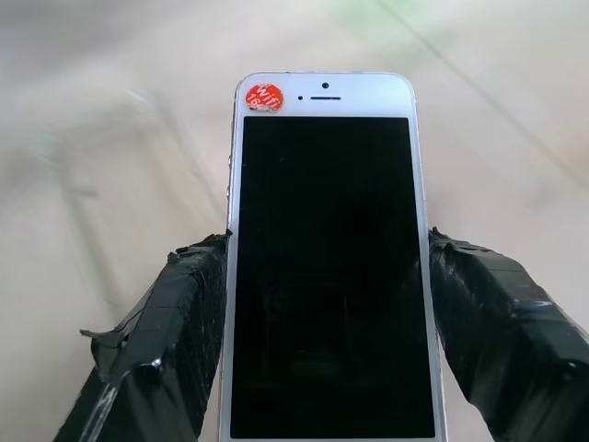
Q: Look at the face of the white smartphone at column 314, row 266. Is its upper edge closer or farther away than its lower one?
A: Farther away
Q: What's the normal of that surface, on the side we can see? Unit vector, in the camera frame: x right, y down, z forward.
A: (-0.04, -0.37, -0.93)
